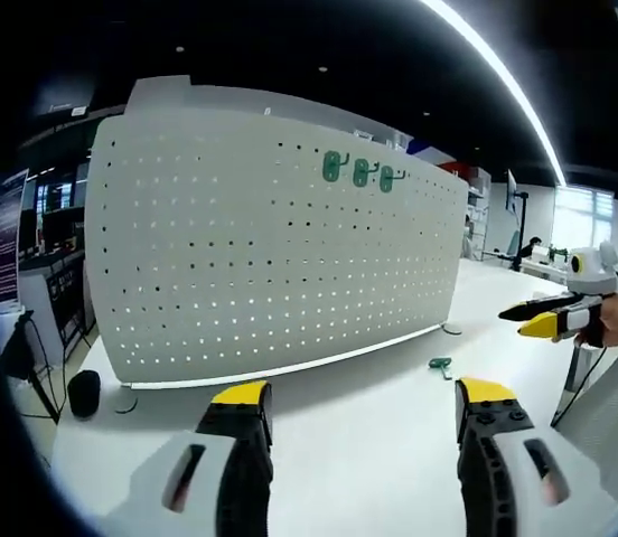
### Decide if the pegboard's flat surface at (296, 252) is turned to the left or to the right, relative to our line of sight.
To the right.

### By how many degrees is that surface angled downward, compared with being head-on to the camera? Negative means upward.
11

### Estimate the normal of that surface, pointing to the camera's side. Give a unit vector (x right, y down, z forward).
x=0.39, y=0.23, z=-0.89

